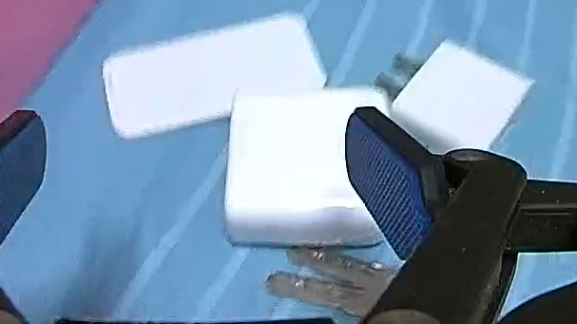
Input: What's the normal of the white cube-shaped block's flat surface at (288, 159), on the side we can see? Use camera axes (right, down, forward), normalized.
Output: x=-0.08, y=-0.54, z=-0.83
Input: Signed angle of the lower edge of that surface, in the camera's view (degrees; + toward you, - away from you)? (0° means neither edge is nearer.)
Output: 33
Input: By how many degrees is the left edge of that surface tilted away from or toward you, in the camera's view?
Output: 6 degrees away.
